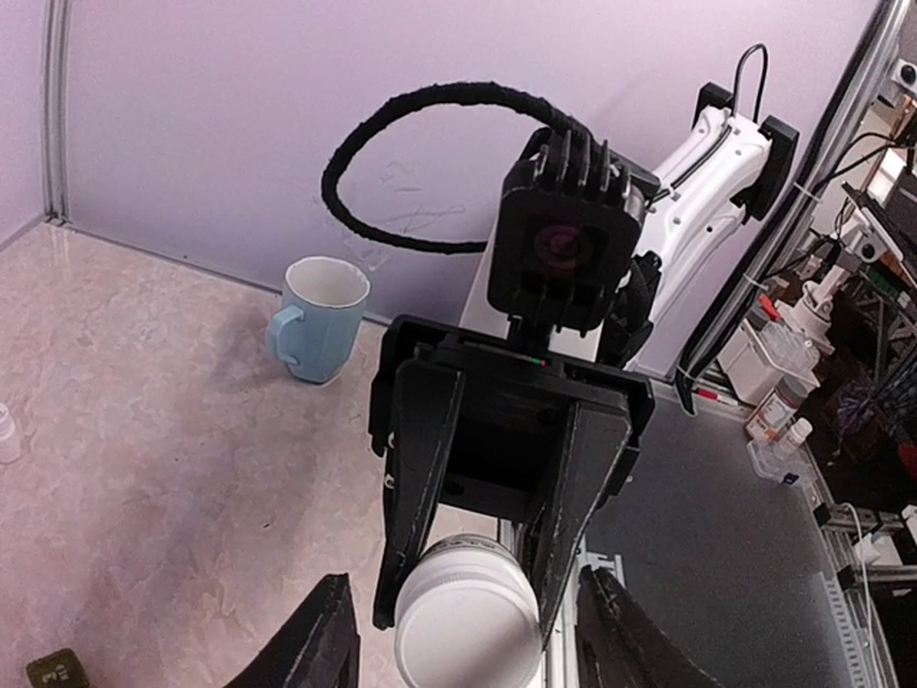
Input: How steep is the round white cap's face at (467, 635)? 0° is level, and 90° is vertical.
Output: 43°
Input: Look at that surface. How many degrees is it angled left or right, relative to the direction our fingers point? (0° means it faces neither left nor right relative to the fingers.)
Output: right by 6°
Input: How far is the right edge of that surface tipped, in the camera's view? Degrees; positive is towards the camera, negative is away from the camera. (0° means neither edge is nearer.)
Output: -6
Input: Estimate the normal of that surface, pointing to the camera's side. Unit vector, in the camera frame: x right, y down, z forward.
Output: x=0.07, y=-0.17, z=-0.98
